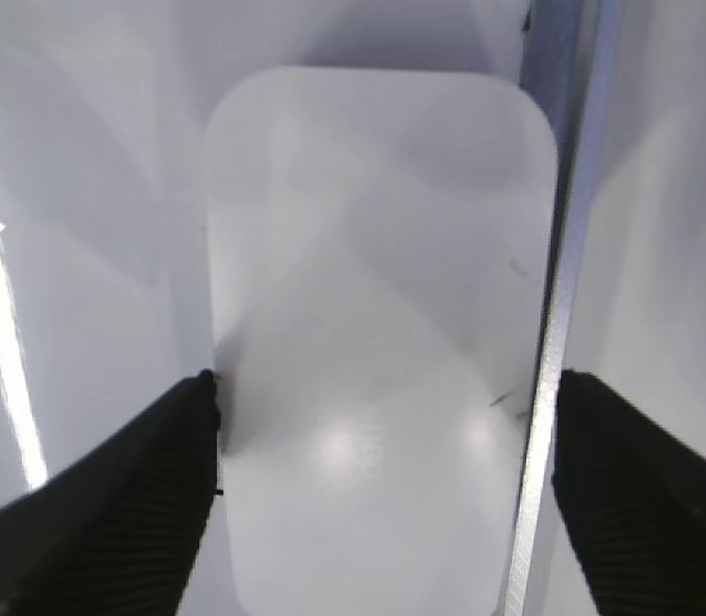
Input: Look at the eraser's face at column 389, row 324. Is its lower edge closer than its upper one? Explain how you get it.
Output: Normal (right, down, forward): [-0.03, 0.39, -0.92]
Result: Nope.
